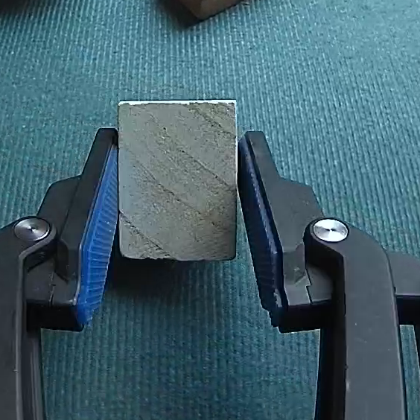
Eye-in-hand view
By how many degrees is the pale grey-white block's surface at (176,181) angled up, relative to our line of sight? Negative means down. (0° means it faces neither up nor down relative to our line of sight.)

-6

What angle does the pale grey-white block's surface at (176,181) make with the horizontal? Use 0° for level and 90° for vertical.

28 deg

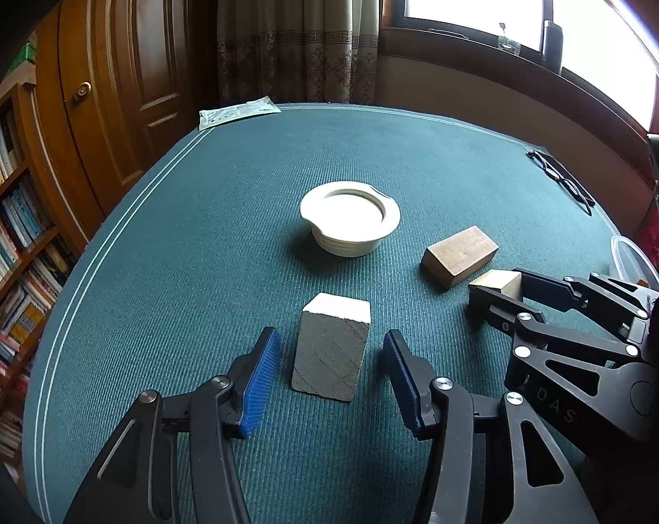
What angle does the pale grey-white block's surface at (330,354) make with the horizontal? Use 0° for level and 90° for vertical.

45 deg

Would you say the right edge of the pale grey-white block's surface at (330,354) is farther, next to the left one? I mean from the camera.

no

